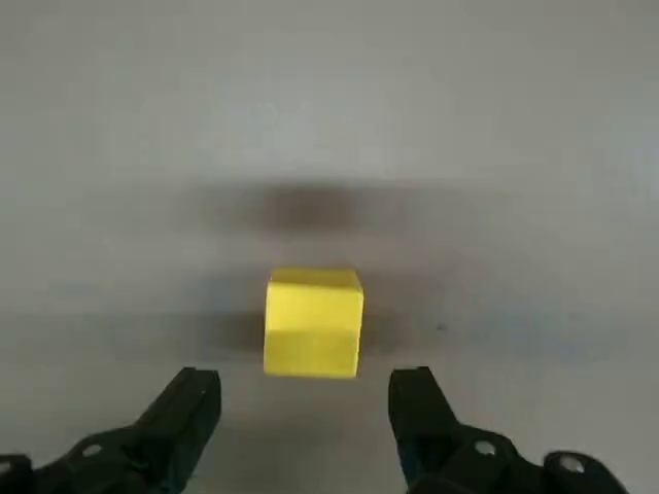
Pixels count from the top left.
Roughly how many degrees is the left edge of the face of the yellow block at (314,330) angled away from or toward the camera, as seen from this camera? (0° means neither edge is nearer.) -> 0 deg
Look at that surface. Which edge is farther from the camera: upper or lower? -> lower
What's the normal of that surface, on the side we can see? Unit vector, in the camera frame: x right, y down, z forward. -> [0.03, 0.14, -0.99]
